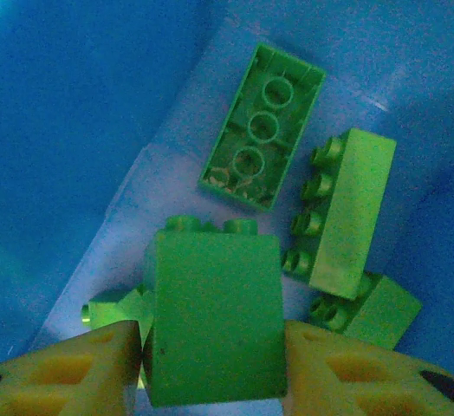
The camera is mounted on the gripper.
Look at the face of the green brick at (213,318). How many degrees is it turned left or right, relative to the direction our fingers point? right by 16 degrees
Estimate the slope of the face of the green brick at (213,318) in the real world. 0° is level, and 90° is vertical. 15 degrees
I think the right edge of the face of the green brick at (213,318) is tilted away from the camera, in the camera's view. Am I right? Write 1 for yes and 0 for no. 1
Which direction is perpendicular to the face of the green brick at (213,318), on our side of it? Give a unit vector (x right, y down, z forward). (0.27, -0.26, -0.93)
